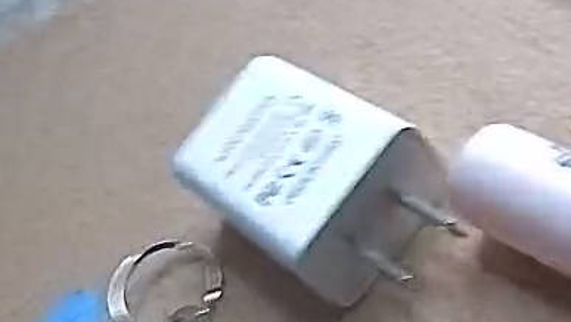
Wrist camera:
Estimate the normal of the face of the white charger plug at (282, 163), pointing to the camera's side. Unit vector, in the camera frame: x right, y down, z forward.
x=-0.53, y=-0.50, z=-0.69
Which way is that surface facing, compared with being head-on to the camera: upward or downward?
up
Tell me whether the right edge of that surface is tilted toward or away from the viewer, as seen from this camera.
toward
